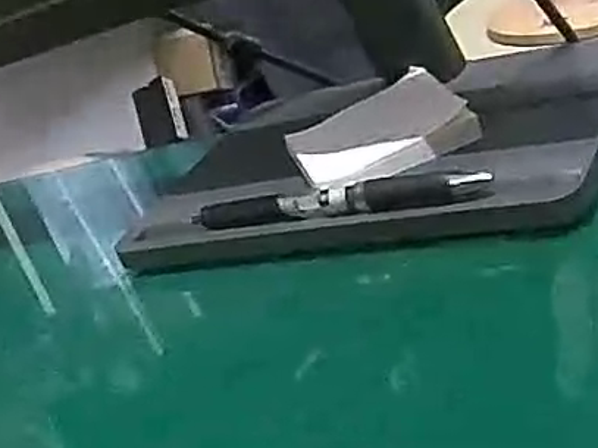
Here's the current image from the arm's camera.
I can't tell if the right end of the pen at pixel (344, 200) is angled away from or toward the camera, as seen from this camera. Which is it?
toward

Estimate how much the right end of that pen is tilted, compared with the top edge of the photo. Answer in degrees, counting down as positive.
-7

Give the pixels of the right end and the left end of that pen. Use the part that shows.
(494, 184) and (194, 219)

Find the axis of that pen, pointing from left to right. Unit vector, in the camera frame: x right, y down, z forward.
[0.80, -0.10, -0.59]

